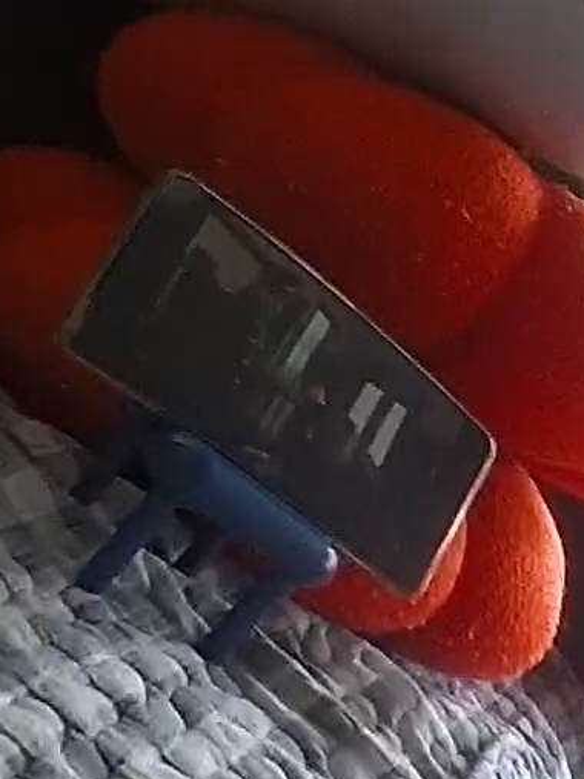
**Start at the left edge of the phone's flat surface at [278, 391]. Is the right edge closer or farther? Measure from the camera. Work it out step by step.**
Normal (right, down, forward): x=0.57, y=-0.02, z=-0.82
Result: farther

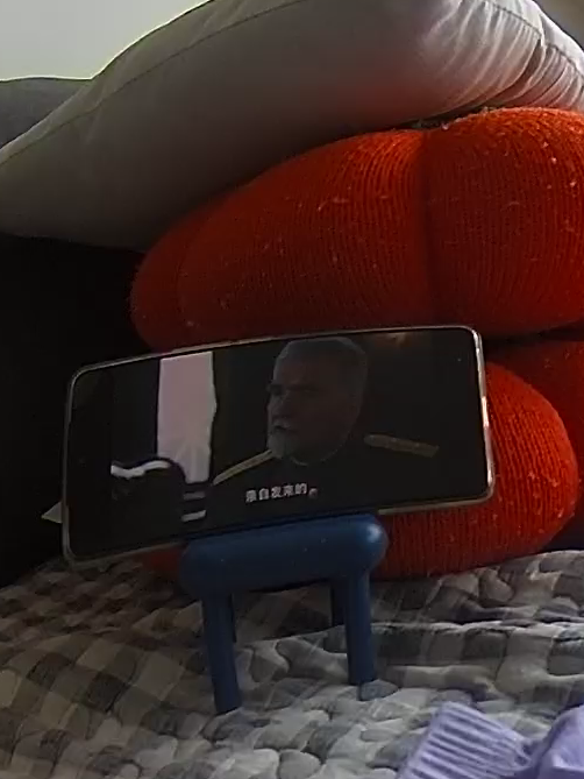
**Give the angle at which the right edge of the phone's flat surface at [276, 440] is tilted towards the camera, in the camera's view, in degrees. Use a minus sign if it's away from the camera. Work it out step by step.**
Normal (right, down, forward): x=0.03, y=-0.43, z=-0.90
Result: 0

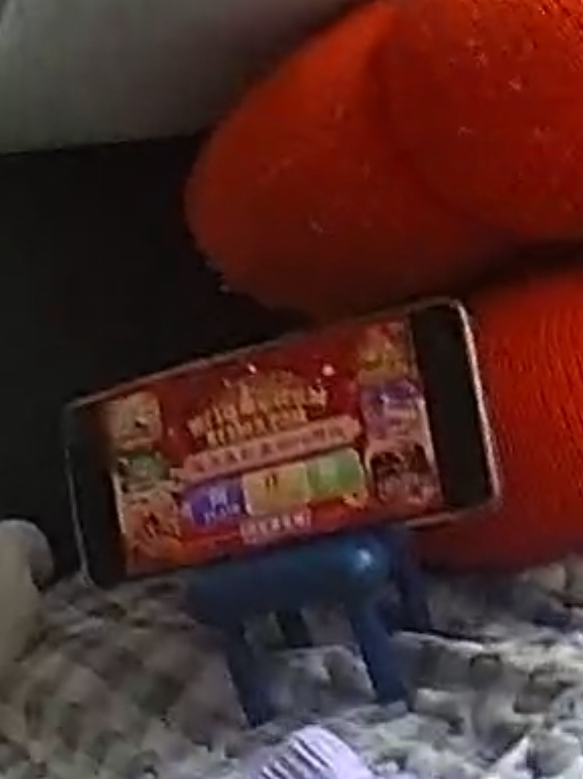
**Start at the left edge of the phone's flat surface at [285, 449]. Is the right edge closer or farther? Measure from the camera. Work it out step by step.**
Normal (right, down, forward): x=-0.42, y=-0.19, z=-0.89
Result: closer

